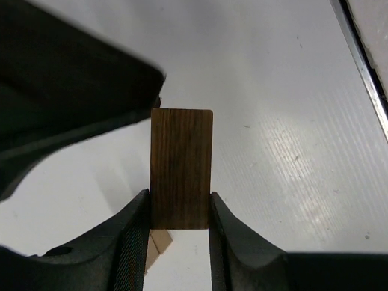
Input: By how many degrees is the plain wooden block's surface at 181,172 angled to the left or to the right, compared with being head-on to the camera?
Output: 1 degree right
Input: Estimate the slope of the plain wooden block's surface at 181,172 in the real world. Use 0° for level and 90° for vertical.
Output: 32 degrees
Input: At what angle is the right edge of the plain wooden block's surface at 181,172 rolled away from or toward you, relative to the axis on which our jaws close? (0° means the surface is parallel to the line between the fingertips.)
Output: 4 degrees away
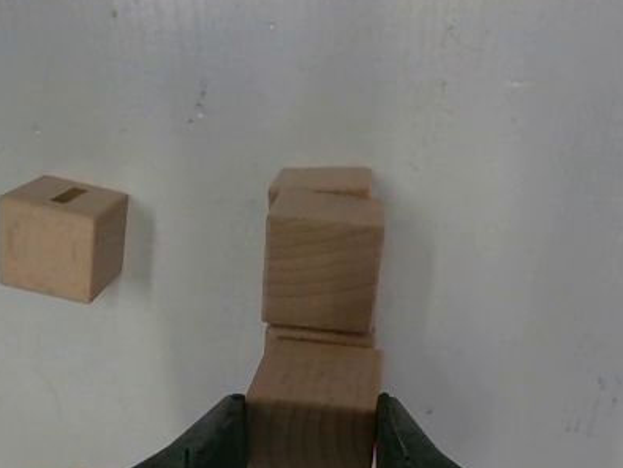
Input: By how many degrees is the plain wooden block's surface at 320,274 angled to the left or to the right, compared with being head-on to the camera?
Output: 5 degrees left
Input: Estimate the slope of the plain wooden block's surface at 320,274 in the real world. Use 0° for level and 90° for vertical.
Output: 3 degrees
